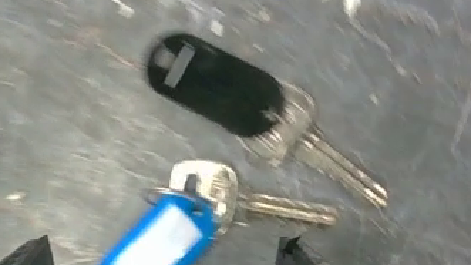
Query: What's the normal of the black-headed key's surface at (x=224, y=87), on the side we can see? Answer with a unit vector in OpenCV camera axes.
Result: (-0.17, -0.05, -0.98)
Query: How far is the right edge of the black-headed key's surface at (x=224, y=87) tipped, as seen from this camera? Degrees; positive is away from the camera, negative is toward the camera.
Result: -11
